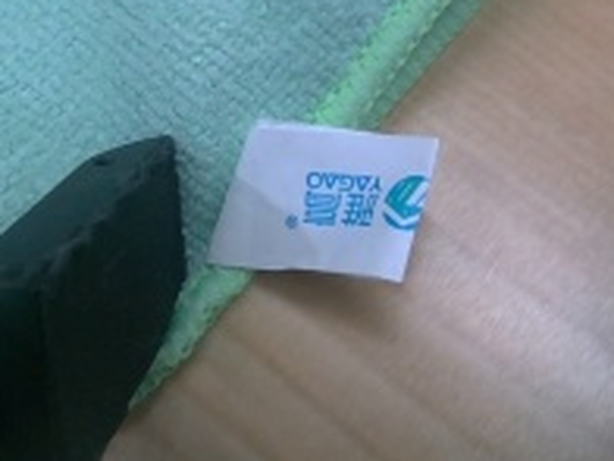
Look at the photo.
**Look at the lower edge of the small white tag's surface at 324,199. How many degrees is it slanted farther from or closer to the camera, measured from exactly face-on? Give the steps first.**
Normal (right, down, forward): (-0.27, -0.04, -0.96)
Result: 5 degrees closer to the camera

